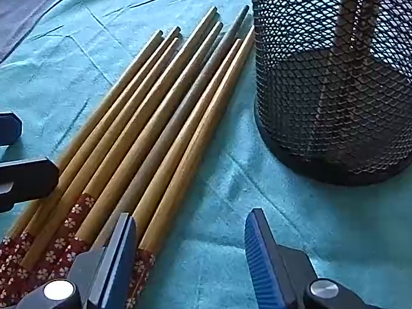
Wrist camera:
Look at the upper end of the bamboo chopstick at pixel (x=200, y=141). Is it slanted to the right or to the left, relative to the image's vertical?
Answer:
To the right
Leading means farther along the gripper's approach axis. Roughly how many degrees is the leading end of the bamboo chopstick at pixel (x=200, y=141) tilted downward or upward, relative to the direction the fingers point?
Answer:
40° upward
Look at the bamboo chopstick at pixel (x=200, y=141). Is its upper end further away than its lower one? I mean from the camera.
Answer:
Yep
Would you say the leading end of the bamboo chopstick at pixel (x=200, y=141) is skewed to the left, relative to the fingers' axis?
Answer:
Nope
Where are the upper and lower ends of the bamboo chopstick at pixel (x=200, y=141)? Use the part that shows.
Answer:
(x=253, y=30) and (x=145, y=251)
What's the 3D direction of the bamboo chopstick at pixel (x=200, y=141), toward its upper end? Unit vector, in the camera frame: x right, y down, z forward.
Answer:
x=0.36, y=-0.78, z=0.51
